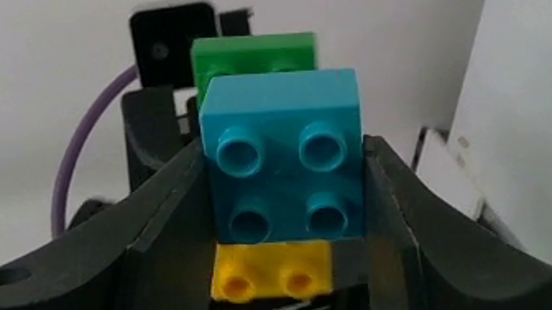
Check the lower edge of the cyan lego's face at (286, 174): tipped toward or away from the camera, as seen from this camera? away from the camera
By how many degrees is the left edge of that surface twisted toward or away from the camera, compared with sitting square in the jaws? away from the camera by 1°
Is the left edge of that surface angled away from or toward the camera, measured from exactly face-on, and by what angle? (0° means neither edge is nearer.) away from the camera by 4°
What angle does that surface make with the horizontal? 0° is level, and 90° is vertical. 86°
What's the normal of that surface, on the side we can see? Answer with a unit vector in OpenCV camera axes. (-0.07, 0.46, -0.88)
